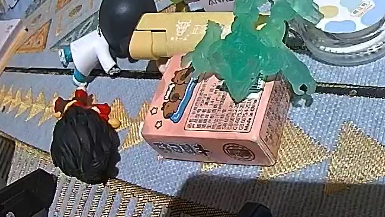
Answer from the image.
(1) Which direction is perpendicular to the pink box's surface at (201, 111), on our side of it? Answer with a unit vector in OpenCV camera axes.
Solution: x=-0.50, y=-0.54, z=-0.68
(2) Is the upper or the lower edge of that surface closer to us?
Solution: Lower
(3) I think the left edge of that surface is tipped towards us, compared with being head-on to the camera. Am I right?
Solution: No
